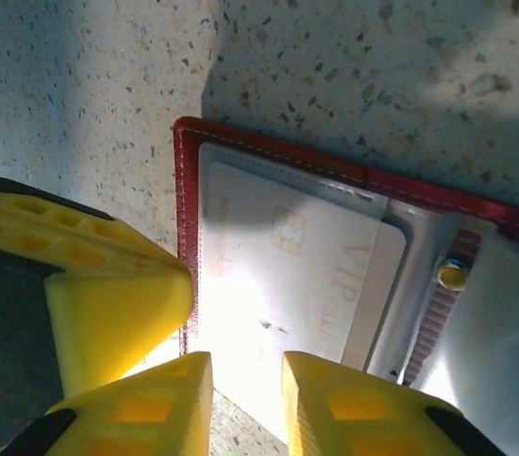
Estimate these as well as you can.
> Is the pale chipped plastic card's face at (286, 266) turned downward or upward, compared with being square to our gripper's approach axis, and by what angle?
1° up
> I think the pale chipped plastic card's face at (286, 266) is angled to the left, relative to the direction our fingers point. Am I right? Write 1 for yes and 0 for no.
1
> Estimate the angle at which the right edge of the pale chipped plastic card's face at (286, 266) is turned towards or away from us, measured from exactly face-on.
37° towards
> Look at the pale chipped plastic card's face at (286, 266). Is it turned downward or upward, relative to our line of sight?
down
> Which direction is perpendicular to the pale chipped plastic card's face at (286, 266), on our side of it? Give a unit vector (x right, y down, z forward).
(-0.61, 0.33, -0.72)
